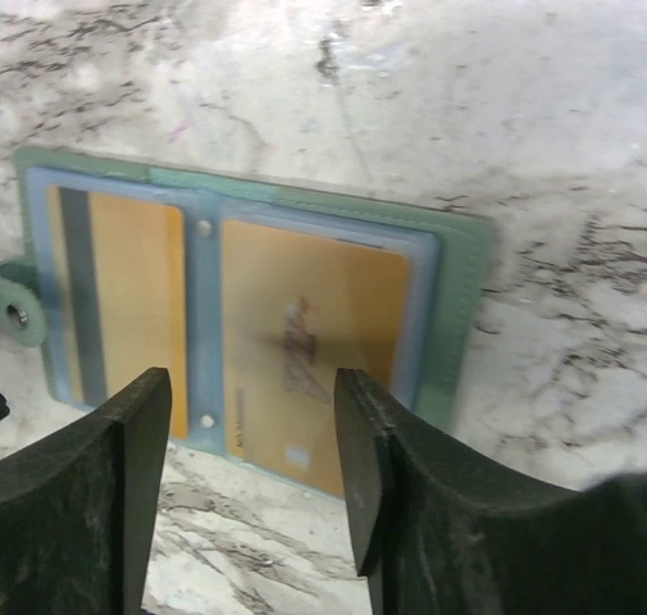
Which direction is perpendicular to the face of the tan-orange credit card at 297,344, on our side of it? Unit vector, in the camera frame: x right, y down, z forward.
[-0.35, 0.37, -0.86]
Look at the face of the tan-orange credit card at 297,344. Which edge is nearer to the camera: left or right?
right
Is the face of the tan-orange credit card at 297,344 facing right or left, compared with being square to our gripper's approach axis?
left
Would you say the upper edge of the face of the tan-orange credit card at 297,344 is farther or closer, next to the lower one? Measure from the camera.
closer
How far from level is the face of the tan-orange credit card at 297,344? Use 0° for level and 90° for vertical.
0 degrees
